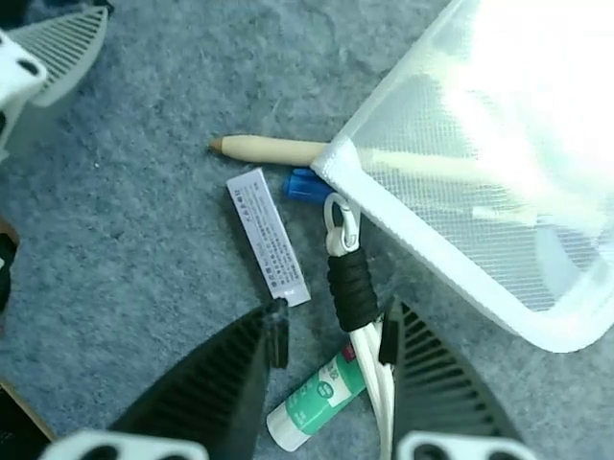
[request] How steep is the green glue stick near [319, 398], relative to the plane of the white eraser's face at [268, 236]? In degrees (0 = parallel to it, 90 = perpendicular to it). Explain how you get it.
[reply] Ends: right [361, 359]; left [274, 440]
Axis, left to right (right, down, forward): [0.72, -0.69, -0.07]
Other normal: [0.01, 0.17, -0.99]
Result: 2°
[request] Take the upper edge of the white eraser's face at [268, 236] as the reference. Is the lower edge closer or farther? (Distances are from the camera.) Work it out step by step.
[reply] Normal (right, down, forward): [0.01, 0.17, -0.99]
Result: farther
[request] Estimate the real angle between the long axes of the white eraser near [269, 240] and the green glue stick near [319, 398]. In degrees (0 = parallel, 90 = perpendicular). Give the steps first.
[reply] Ends: upper [242, 174]; lower [296, 305]
Axis, lower to upper (right, down, forward): [-0.36, -0.92, -0.16]
Other ends: right [361, 359]; left [274, 440]
Other axis, left to right: [0.72, -0.69, -0.07]
Result: 67°
